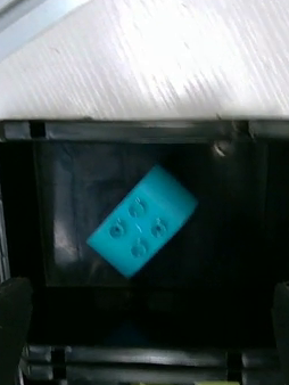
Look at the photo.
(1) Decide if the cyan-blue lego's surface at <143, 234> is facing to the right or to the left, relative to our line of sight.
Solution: left
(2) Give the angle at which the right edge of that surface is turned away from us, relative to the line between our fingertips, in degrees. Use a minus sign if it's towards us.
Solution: -7
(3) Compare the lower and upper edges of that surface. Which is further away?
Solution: lower
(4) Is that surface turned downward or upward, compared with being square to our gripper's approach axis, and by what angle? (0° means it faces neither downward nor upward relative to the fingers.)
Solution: up by 37°
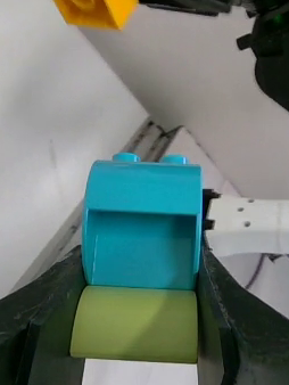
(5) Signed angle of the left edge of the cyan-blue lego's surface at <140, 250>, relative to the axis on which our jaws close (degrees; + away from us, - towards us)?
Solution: 1
